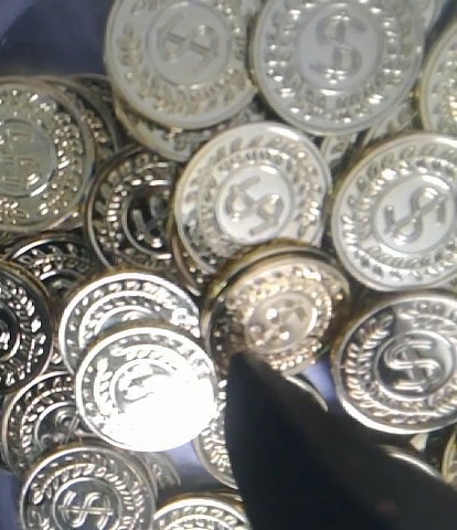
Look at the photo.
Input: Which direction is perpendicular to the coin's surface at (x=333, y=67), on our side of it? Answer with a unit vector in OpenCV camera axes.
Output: x=0.17, y=0.21, z=-0.96
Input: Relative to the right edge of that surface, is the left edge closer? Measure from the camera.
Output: yes
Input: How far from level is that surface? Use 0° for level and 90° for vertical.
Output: 3°
